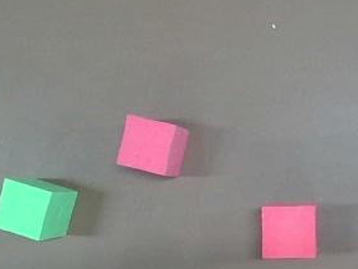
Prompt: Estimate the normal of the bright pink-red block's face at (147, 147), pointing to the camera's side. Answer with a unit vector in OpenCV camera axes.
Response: (-0.32, -0.07, -0.94)

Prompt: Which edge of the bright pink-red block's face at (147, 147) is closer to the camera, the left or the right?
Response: right

